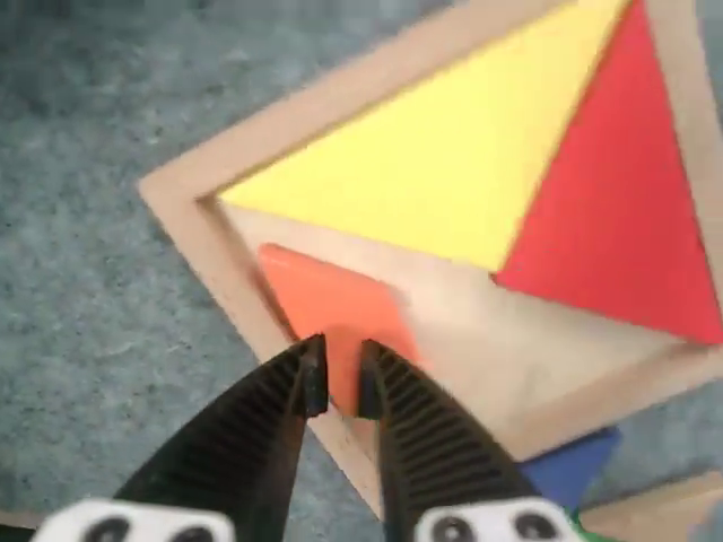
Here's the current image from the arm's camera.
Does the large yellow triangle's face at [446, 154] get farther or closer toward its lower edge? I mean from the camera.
Farther
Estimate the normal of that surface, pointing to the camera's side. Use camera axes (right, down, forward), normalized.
[0.06, 0.39, -0.92]
